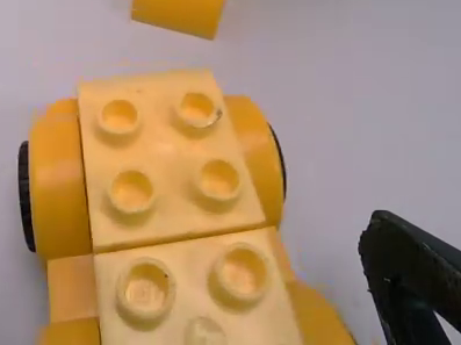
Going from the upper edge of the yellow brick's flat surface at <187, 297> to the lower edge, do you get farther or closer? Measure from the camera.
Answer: closer
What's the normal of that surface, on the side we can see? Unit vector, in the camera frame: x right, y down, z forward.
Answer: [0.20, -0.47, -0.86]
